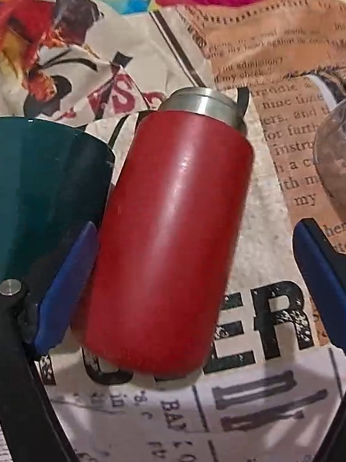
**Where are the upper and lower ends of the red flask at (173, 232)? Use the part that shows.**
(212, 89) and (134, 372)

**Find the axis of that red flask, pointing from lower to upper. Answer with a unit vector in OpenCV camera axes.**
x=0.26, y=-0.95, z=0.18

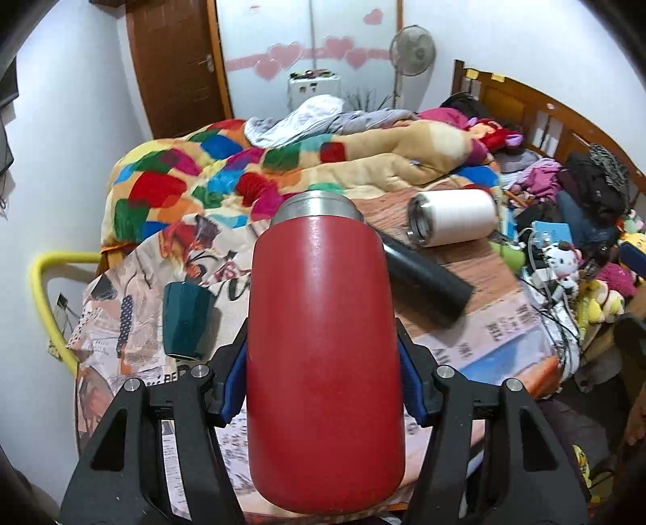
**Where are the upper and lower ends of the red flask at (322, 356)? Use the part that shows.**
(318, 191) and (327, 515)

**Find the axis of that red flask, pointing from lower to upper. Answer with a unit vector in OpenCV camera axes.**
x=-0.03, y=-0.91, z=0.42

